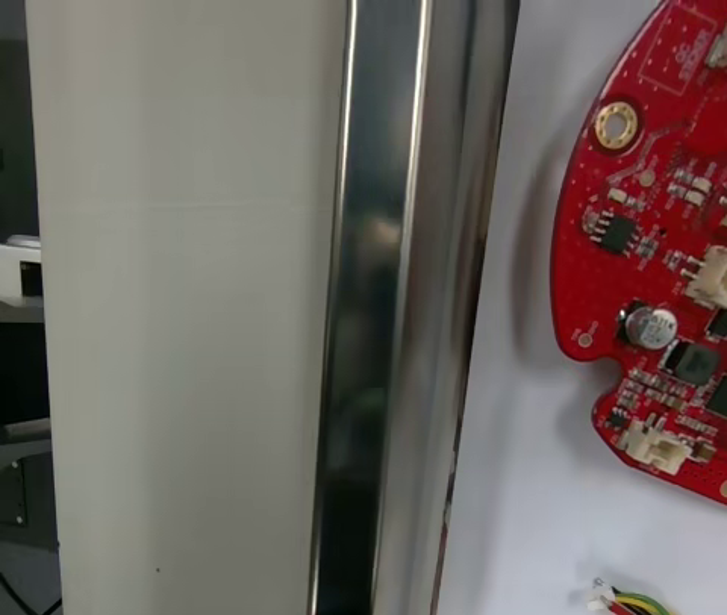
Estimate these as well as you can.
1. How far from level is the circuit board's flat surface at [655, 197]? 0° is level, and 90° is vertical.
7°.
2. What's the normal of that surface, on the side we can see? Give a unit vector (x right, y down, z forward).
x=-0.07, y=0.06, z=-1.00
